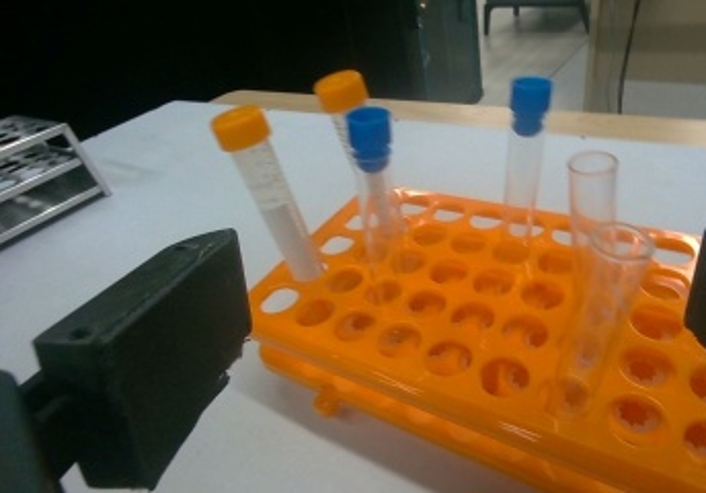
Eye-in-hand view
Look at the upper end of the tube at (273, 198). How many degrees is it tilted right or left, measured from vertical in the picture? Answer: 26° left.
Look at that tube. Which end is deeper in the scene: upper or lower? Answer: Lower.
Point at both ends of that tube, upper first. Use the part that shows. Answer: (230, 109) and (312, 279)
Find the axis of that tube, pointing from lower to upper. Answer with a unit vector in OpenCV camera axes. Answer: (-0.29, -0.77, -0.57)
